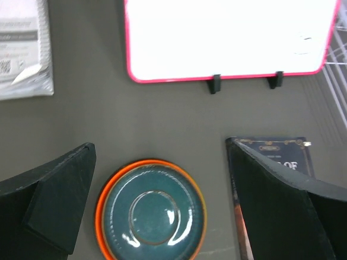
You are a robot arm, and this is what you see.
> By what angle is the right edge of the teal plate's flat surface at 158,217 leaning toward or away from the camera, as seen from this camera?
away from the camera by 15°
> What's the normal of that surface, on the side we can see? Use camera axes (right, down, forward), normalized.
x=0.32, y=-0.32, z=-0.89
